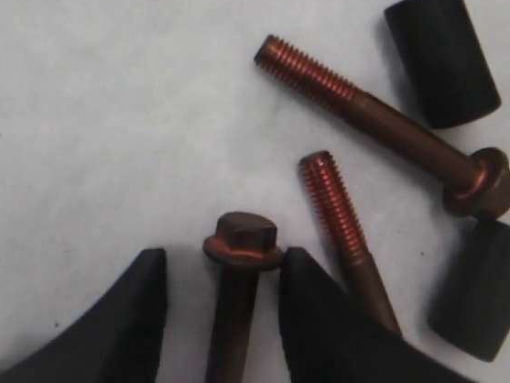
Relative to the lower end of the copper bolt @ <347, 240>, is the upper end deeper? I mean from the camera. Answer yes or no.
no
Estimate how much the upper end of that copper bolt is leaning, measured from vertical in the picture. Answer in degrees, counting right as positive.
-23
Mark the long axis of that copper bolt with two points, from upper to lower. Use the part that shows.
<311, 154> and <389, 338>
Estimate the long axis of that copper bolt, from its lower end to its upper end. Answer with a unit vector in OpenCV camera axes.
(-0.38, -0.91, -0.15)
